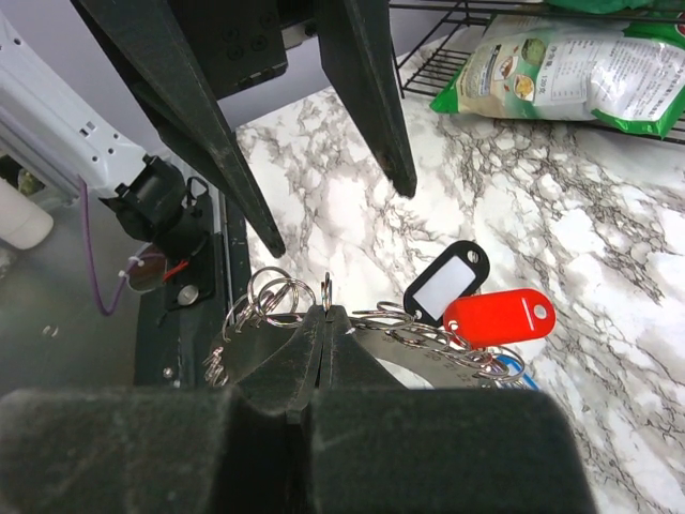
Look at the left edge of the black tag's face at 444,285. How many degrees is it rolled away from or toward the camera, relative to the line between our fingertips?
toward by 9 degrees

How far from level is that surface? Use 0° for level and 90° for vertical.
30 degrees

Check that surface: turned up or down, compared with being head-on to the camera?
up

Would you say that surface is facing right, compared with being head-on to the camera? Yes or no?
yes

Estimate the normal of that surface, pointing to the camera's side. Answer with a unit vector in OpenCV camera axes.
[0.15, -0.38, -0.91]

